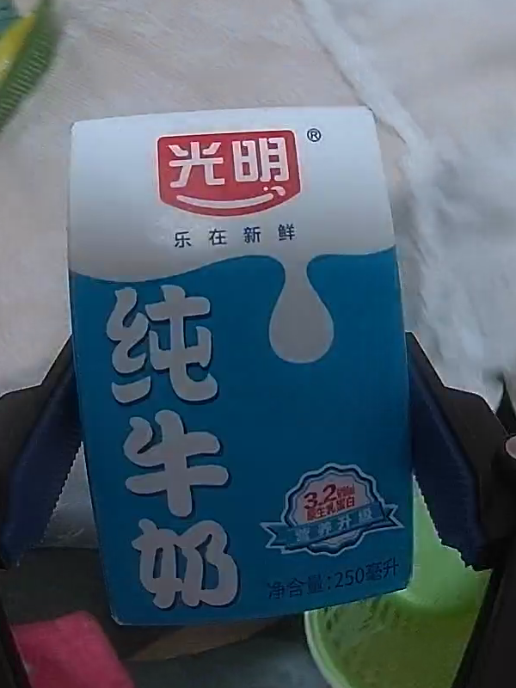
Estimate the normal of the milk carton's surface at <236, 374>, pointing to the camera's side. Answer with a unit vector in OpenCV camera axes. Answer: x=0.10, y=0.06, z=-0.99
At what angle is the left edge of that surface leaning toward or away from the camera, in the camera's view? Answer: Toward the camera by 4 degrees
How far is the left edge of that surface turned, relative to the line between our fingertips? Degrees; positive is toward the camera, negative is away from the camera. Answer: 4
